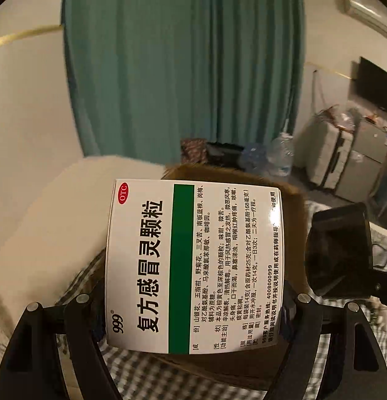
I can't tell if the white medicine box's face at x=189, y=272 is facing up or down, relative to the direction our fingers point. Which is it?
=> up
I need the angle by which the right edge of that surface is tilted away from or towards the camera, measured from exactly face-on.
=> away by 2 deg
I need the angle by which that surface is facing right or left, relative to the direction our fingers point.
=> right by 2 deg
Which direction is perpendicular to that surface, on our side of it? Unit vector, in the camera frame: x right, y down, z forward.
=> [0.06, -0.32, -0.95]
